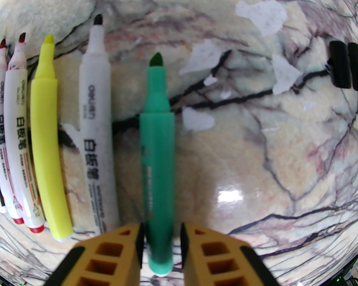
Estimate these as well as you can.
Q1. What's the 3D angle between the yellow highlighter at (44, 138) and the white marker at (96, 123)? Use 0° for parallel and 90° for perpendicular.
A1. 3 degrees

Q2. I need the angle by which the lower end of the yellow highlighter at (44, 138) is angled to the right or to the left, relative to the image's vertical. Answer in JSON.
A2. {"direction": "right", "degrees": 4}

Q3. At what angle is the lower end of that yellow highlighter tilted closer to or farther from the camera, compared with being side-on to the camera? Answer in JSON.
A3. {"direction": "farther", "degrees": 13}

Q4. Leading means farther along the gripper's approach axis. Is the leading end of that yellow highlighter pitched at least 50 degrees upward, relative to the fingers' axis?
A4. Yes

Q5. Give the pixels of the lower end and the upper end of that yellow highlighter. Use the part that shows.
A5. (64, 241) and (50, 34)

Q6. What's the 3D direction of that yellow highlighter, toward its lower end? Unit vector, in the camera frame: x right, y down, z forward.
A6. [-0.05, 0.98, 0.19]

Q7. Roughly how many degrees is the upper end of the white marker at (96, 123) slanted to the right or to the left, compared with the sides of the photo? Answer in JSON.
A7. {"direction": "left", "degrees": 3}

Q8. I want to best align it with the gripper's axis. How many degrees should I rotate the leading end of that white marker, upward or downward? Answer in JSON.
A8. {"turn": "down", "degrees": 71}

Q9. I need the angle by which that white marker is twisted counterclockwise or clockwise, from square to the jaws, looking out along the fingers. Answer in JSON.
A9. {"direction": "CCW", "degrees": 2}

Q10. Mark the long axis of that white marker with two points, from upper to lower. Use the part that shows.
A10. (100, 14) and (109, 233)

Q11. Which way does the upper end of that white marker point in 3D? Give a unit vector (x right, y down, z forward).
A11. [-0.01, -0.99, -0.17]

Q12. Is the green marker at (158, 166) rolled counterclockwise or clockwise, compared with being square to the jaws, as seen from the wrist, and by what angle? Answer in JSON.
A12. {"direction": "CCW", "degrees": 2}

